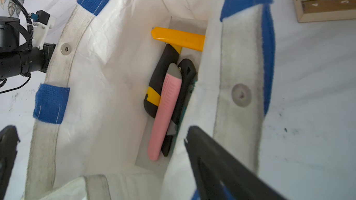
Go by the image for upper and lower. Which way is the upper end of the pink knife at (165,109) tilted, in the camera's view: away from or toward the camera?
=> toward
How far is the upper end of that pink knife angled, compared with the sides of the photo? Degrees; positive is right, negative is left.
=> 16
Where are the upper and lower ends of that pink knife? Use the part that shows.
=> (177,64) and (150,159)
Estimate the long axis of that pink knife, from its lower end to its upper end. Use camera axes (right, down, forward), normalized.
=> (0.32, -0.93, -0.19)
